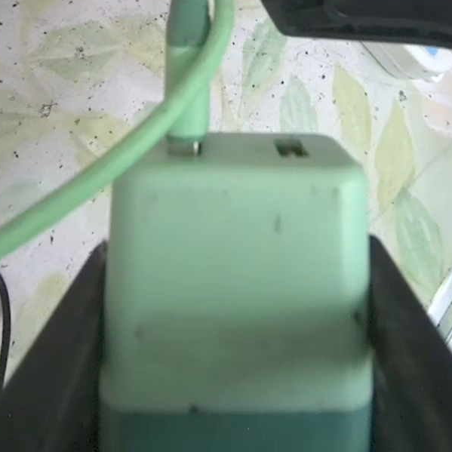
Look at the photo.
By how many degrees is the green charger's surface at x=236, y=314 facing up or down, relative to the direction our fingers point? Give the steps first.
Normal (right, down, forward): (0.01, 0.32, -0.95)
Fingers: (0.00, -0.77, 0.63)
Result: up by 32°

